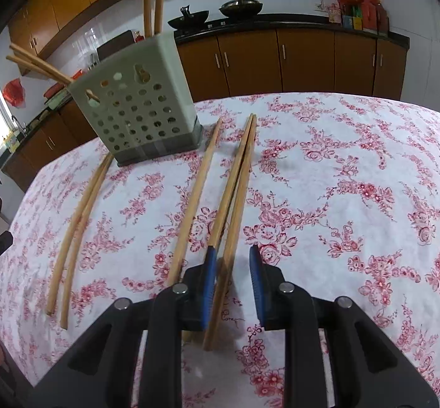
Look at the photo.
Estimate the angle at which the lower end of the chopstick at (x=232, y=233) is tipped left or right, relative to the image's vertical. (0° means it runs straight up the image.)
Left by 11 degrees
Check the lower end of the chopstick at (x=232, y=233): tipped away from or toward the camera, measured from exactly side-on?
Toward
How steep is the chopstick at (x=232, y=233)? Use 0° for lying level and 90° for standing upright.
0 degrees
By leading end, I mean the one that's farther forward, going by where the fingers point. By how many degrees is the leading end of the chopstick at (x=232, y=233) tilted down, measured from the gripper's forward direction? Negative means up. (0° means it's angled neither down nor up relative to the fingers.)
-40
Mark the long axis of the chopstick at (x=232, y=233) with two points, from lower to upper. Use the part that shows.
(x=208, y=350) and (x=256, y=115)
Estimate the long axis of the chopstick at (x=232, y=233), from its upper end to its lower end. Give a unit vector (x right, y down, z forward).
x=-0.22, y=0.80, z=-0.56
